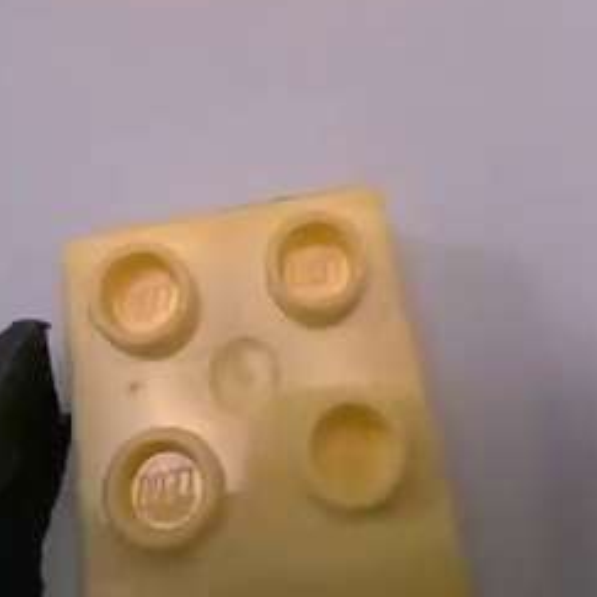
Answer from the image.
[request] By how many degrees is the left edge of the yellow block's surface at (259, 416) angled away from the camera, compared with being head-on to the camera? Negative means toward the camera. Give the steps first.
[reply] Normal (right, down, forward): x=0.03, y=-0.22, z=-0.98
Result: 0
